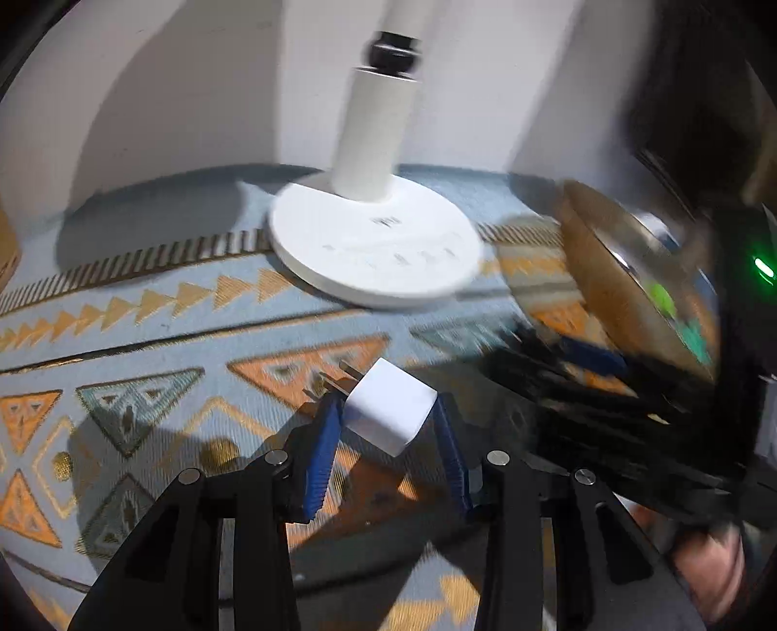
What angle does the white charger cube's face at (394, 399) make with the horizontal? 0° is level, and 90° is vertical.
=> 3°.
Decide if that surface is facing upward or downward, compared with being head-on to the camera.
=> Up.
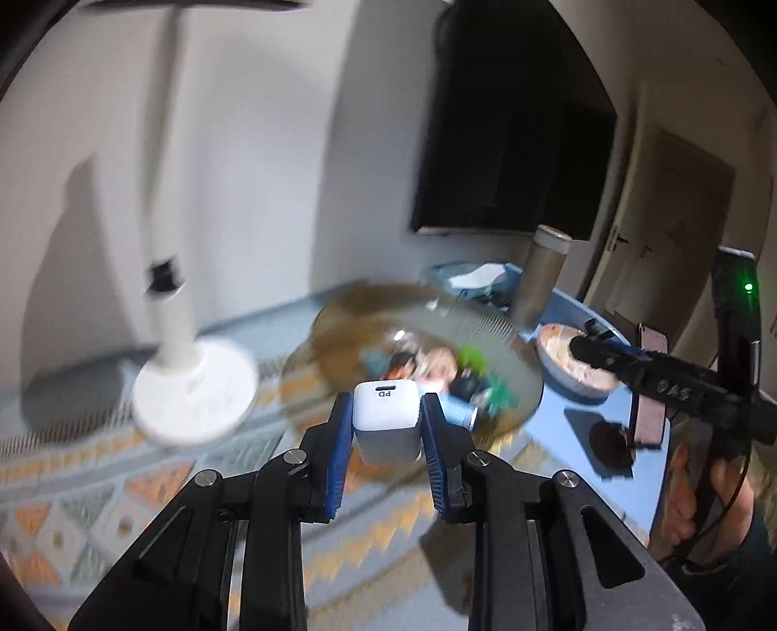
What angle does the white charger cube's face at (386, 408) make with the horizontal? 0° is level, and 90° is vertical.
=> 20°.
